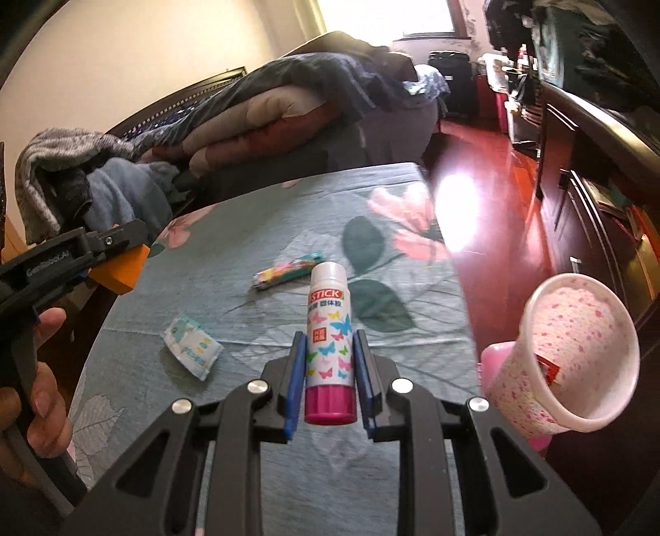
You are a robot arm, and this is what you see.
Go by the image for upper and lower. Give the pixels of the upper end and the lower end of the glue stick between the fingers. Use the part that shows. (x=330, y=262) and (x=330, y=425)
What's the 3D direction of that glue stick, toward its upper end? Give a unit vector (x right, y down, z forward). [0.00, -0.77, 0.64]
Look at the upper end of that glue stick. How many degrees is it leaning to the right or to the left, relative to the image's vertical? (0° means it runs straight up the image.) 0 degrees
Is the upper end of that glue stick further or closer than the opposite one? Further
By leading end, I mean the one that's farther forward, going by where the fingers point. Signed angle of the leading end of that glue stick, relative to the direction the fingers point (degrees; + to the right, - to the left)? 0
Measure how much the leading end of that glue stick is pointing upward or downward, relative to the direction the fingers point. 37 degrees up
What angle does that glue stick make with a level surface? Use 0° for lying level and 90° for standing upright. 5 degrees
